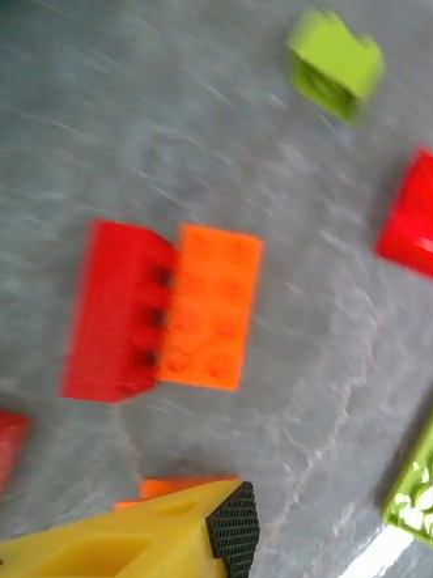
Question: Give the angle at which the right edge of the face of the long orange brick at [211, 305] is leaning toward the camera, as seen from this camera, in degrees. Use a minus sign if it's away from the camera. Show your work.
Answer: Normal (right, down, forward): x=-0.11, y=-0.07, z=-0.99
Result: 7

